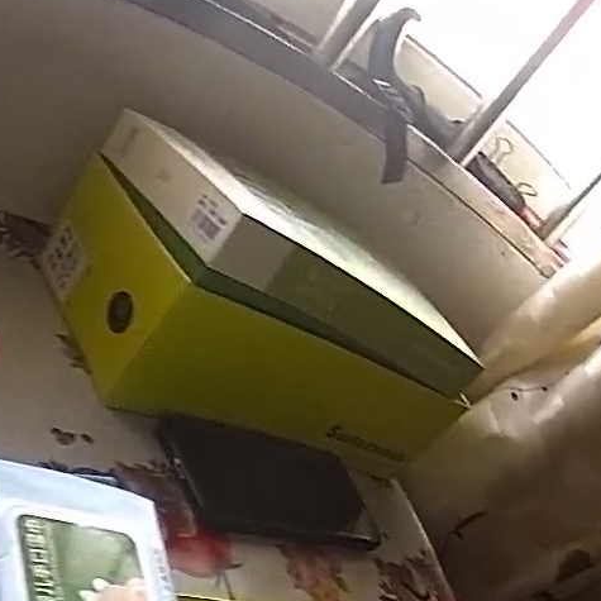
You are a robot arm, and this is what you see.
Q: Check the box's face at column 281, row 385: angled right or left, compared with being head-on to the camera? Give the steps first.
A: Normal (right, down, forward): [0.41, 0.64, -0.65]
Result: Right.
